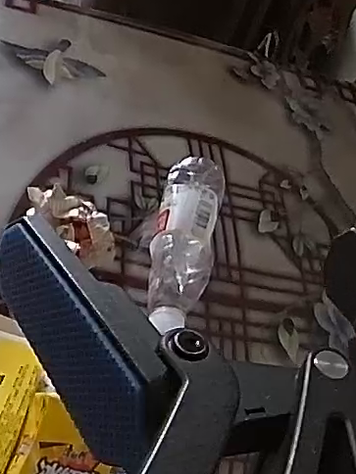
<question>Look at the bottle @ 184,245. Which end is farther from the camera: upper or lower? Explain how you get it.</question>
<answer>Ends: upper 196,156; lower 165,333
Axis, lower to upper (right, down, forward): x=0.12, y=-0.85, z=0.51
Result: upper</answer>
